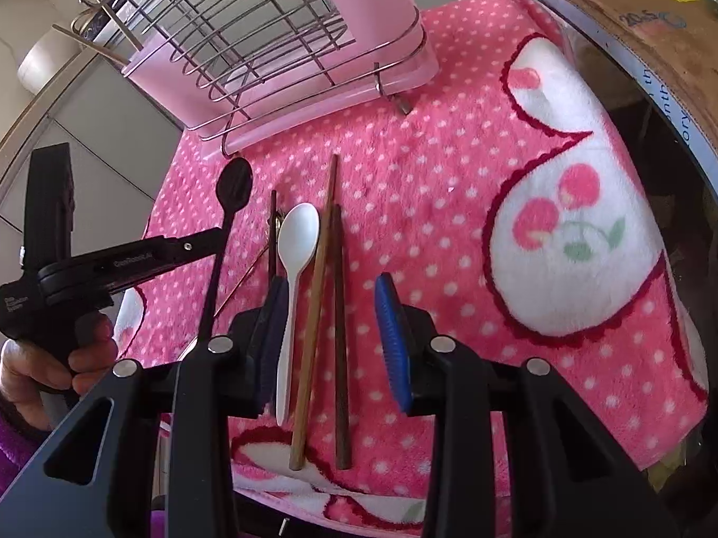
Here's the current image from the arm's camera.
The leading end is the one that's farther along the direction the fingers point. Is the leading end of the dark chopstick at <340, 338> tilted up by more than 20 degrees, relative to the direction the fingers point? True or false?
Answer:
True
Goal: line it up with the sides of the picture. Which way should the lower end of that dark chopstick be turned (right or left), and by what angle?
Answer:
Turn it 2 degrees left
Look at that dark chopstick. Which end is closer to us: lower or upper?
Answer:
The lower end
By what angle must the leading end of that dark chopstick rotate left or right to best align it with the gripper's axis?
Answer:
Turn it 1 degree right
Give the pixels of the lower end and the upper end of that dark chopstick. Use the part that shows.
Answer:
<343, 469> and <336, 204>
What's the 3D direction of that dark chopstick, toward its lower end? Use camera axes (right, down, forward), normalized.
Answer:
x=0.06, y=0.87, z=-0.48
